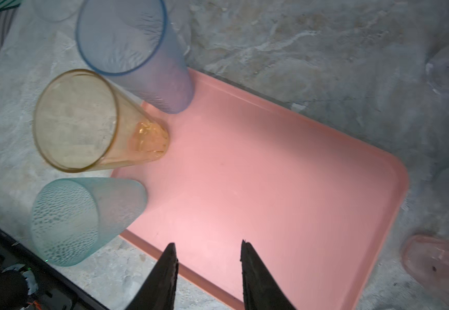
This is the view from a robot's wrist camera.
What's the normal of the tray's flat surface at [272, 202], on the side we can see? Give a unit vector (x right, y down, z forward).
(-0.02, -0.06, -1.00)

